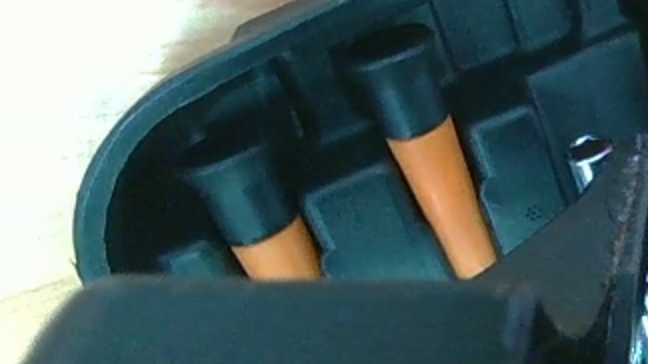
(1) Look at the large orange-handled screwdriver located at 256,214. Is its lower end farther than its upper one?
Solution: yes
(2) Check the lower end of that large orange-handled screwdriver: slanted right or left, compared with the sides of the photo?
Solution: right
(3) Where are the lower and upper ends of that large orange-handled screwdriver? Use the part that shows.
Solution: 304,288 and 208,139
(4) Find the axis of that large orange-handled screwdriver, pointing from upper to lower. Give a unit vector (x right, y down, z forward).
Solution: (0.47, 0.82, 0.33)
